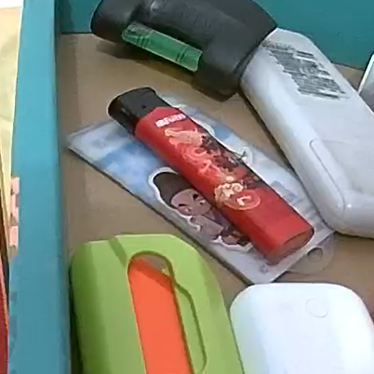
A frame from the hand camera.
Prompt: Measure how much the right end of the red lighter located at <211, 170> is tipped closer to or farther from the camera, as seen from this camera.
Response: closer by 29°

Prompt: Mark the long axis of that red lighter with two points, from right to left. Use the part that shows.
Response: <297, 254> and <119, 93>

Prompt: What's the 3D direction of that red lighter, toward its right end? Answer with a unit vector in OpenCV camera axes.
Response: (0.63, 0.62, -0.47)

